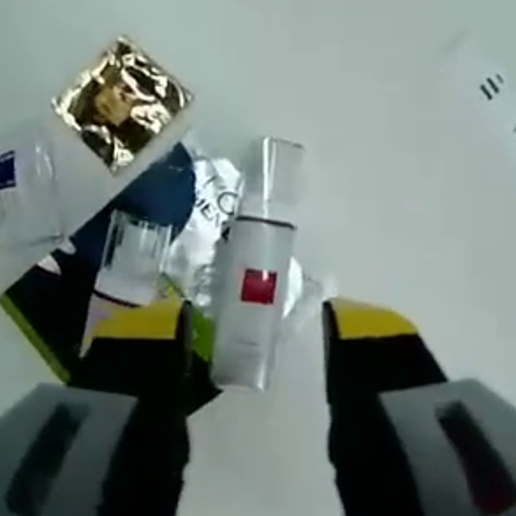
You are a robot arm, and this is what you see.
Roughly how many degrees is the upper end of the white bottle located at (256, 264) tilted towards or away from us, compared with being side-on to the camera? away by 3°
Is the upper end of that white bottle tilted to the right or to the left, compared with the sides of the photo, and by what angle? right by 9°
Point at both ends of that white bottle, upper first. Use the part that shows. (276, 138) and (234, 388)
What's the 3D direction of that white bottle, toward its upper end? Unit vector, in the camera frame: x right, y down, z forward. x=0.16, y=-0.99, z=0.06
